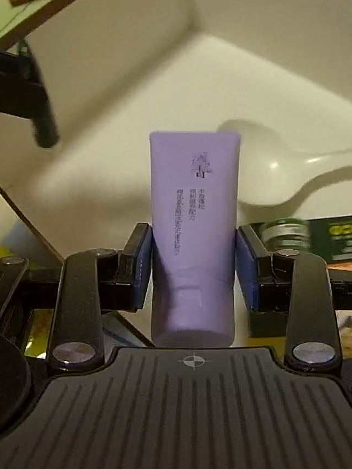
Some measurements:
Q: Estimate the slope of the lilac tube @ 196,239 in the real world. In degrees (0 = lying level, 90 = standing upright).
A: 22 degrees
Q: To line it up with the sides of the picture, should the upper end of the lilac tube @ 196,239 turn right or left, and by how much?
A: turn it left by 1 degree
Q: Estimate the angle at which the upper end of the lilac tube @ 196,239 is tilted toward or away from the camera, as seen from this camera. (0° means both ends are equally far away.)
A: 0 degrees
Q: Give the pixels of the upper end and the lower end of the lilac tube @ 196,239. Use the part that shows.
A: 198,131 and 193,347
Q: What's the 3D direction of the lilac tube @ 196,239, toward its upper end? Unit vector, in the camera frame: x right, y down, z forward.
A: (0.03, -1.00, 0.00)
